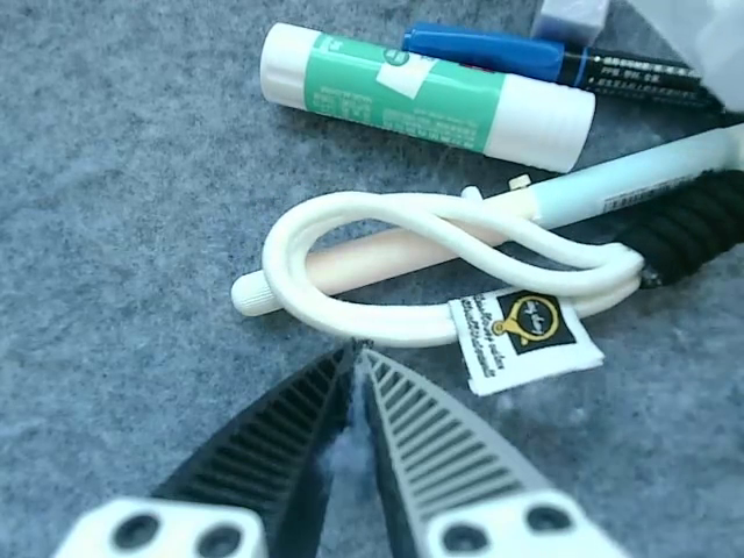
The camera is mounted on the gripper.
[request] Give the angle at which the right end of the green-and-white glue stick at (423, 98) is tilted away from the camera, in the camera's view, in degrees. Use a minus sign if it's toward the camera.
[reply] -4
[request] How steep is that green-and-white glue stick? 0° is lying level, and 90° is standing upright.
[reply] 1 degree.
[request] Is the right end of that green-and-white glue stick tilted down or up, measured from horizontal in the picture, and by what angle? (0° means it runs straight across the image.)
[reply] Down by 14 degrees.
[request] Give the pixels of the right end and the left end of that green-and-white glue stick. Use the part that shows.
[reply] (586, 138) and (261, 57)
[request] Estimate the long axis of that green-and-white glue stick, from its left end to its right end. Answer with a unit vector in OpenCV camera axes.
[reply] [0.96, 0.26, -0.07]
